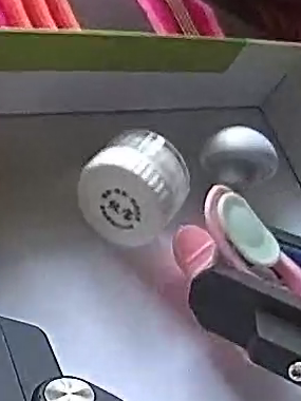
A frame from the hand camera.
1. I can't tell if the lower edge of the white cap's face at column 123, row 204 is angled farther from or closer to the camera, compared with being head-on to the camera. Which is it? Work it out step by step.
Normal (right, down, forward): x=-0.37, y=0.58, z=-0.73
Result: farther
